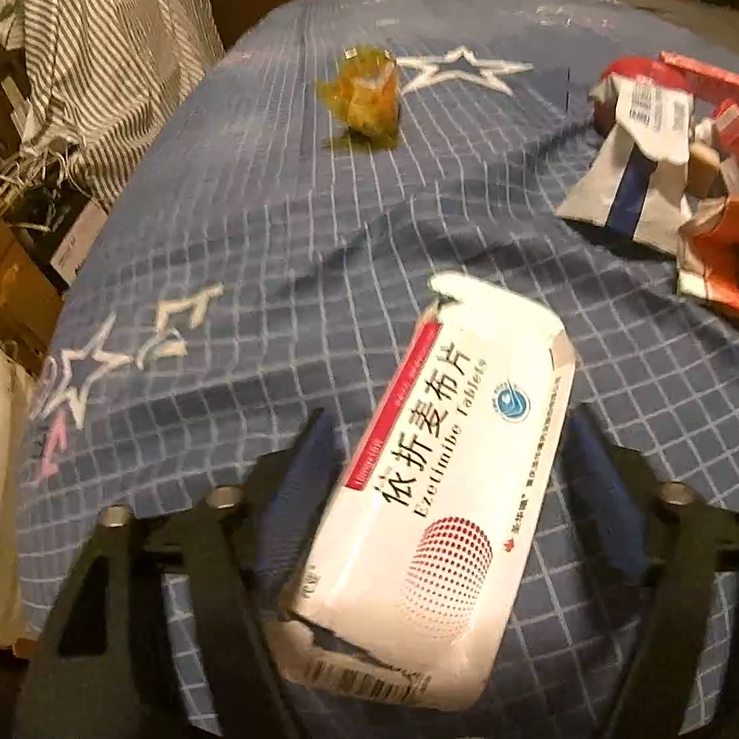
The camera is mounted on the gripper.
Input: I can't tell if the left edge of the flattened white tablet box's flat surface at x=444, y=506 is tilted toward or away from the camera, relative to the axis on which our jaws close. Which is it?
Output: Toward
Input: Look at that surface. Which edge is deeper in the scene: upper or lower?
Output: The upper edge
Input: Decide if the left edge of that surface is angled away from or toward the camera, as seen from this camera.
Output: Toward
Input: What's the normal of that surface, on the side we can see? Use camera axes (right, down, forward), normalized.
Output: (0.13, -0.48, -0.87)
